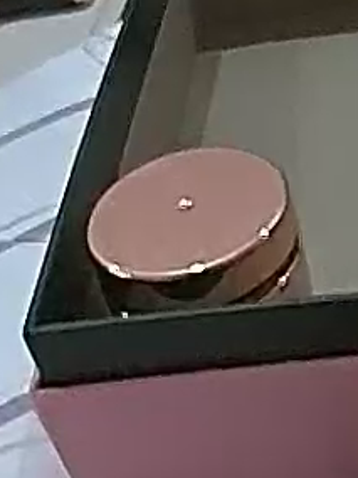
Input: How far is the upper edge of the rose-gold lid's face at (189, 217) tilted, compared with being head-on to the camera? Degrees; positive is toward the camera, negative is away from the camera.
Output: -51
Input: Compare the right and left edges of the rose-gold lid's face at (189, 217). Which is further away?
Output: left
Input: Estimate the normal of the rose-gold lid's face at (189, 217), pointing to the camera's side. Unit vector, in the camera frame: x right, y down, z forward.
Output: (-0.23, -0.75, -0.62)
